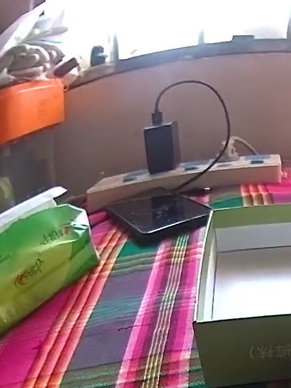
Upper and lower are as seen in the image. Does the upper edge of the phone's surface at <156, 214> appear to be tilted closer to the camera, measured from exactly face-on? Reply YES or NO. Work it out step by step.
Normal (right, down, forward): x=-0.19, y=-0.95, z=-0.24
Result: NO
